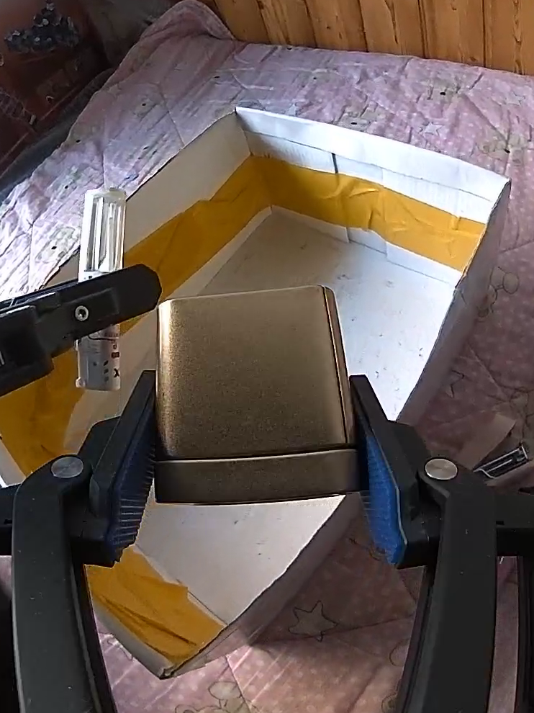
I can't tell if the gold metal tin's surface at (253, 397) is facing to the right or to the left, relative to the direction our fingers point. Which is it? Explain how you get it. Normal (right, down, forward): [-0.07, -0.25, -0.96]
Fingers: [-0.03, -0.44, 0.90]
Result: to the left
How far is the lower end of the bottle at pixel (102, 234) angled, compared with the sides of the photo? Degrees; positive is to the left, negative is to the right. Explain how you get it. Ends: lower (98, 282); upper (106, 186)
Result: 5
